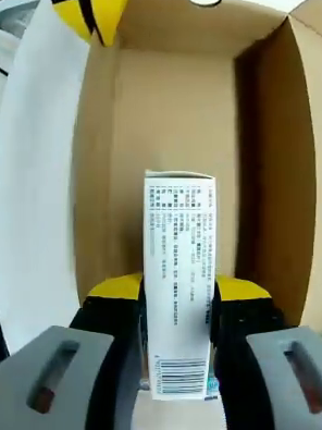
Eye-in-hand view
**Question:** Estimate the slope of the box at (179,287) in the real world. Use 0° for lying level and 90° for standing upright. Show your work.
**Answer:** Ends: upper (180,171); lower (175,399)
Axis, lower to upper (right, down, forward): (0.01, -1.00, -0.07)
Up: (0.06, 0.11, -0.99)
Result: 2 deg

